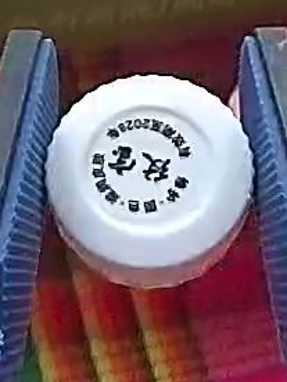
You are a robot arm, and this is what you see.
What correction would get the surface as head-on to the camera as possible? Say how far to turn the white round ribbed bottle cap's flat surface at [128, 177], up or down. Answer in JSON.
{"turn": "down", "degrees": 14}

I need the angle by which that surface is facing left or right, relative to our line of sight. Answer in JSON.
{"direction": "right", "degrees": 2}

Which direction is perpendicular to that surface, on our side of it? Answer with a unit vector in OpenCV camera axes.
(0.06, -0.22, -0.97)

